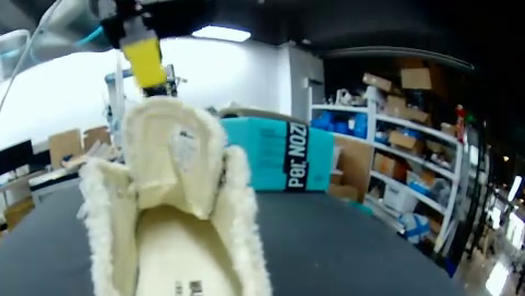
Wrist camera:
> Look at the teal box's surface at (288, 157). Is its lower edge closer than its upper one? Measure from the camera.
nope
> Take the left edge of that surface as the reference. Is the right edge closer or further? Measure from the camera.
further
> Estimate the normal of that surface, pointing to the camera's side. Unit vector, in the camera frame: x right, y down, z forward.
[0.50, 0.10, -0.86]
